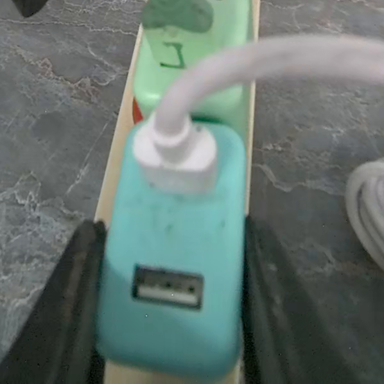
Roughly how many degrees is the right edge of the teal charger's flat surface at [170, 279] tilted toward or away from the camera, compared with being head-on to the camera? Toward by 6°
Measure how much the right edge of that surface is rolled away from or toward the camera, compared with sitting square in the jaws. Toward by 6°
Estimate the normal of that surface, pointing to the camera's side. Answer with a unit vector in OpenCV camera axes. [-0.06, -0.02, -1.00]
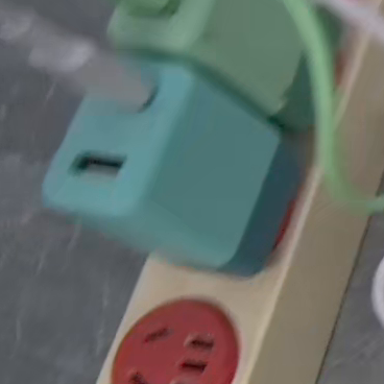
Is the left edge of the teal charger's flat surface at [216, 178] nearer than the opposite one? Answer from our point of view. Yes
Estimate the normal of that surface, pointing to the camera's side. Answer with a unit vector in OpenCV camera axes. [0.69, 0.10, -0.72]
